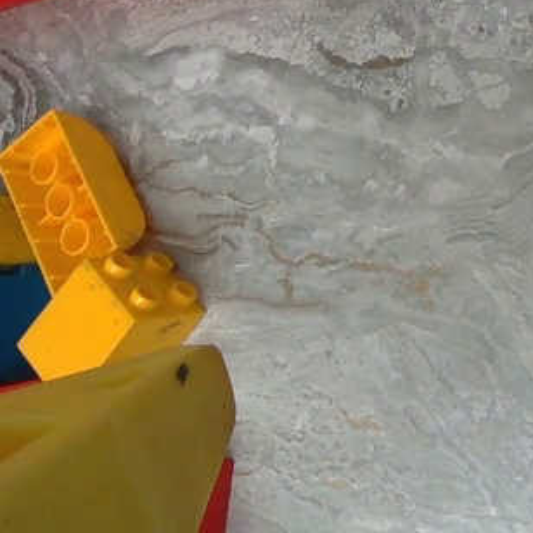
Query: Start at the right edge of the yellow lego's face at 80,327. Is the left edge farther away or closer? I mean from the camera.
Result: farther away
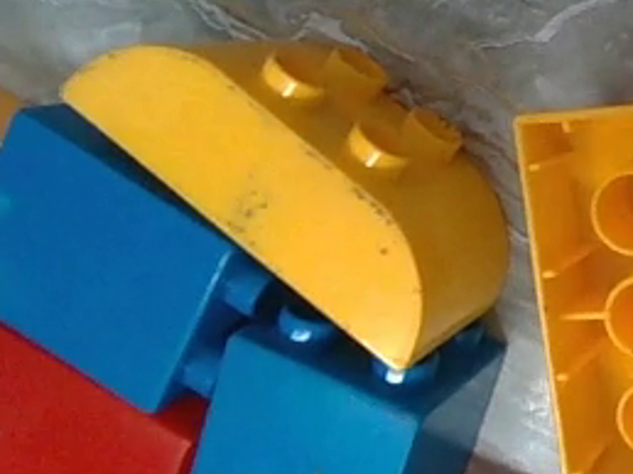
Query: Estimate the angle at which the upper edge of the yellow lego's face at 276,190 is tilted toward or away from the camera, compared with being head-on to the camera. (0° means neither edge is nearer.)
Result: 11° toward the camera
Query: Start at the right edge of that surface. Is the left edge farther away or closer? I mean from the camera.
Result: farther away
